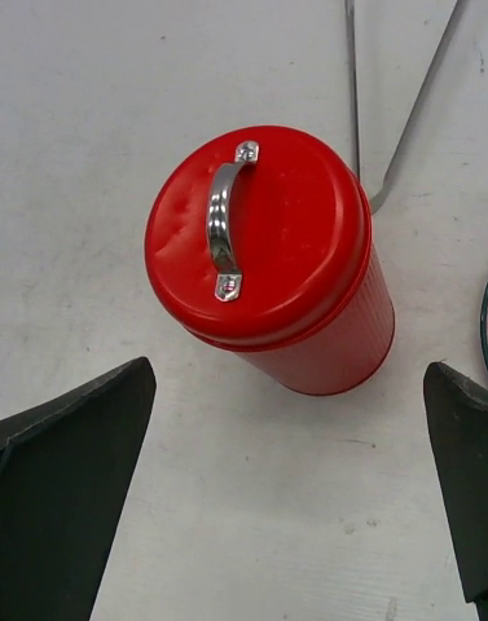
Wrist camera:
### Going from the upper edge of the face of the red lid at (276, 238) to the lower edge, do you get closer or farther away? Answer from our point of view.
Closer.

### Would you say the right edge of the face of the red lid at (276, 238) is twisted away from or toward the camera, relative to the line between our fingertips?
Toward the camera.

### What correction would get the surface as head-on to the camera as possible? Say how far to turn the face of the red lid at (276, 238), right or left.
Turn it 19° right.

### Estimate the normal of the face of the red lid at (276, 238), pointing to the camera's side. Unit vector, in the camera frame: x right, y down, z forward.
[-0.35, -0.31, -0.88]

